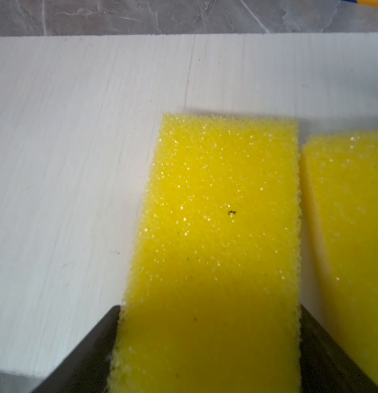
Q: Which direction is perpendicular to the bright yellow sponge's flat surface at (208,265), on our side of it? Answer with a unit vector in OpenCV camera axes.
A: (-0.13, -0.34, -0.93)
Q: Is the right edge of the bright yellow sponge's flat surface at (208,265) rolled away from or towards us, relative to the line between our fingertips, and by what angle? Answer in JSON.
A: {"direction": "towards", "degrees": 2}
